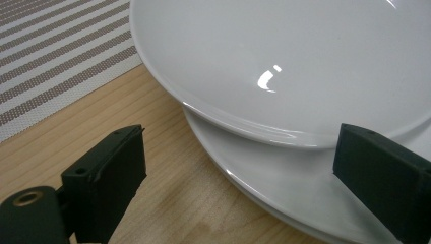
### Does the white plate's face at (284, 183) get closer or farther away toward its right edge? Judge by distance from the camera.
farther away

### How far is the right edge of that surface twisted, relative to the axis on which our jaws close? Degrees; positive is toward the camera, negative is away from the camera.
-6

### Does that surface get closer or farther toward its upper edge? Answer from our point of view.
farther

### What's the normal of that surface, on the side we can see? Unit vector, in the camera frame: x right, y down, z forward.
[0.10, -0.55, -0.83]

